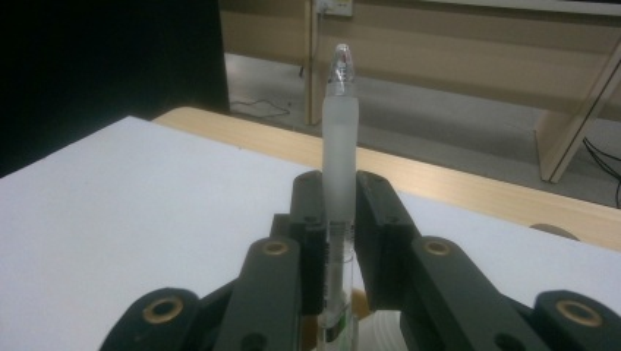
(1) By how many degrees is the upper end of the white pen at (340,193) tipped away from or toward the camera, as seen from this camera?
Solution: 6 deg away from the camera
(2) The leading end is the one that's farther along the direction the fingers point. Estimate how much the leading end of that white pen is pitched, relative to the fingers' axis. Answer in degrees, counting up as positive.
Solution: 65
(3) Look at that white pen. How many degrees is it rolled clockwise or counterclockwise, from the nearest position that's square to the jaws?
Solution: 2 deg clockwise
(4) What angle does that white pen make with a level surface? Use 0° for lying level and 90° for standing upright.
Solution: 46 deg
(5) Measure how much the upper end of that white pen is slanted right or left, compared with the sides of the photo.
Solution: 1 deg right
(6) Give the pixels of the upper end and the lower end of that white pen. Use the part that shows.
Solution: (343,44) and (336,350)
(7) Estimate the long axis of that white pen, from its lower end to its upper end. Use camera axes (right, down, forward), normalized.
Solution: x=0.04, y=-0.99, z=0.13
